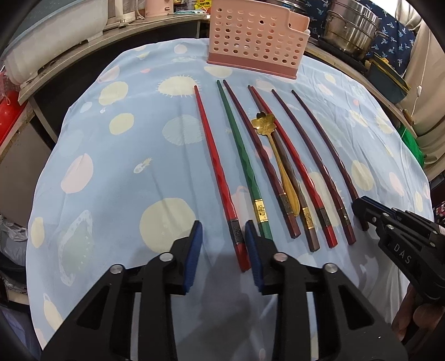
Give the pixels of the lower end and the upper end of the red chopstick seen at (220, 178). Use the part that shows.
(246, 270) and (195, 86)
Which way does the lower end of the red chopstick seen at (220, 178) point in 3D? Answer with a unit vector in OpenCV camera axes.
x=0.24, y=0.85, z=-0.47
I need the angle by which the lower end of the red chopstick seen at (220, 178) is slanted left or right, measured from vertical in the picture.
16 deg right.
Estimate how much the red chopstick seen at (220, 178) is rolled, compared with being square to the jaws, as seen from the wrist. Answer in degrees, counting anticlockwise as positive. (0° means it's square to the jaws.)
19
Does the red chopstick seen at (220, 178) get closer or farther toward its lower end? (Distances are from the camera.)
Closer.
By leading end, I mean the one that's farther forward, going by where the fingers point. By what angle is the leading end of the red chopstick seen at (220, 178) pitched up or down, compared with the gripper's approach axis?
46 deg up.
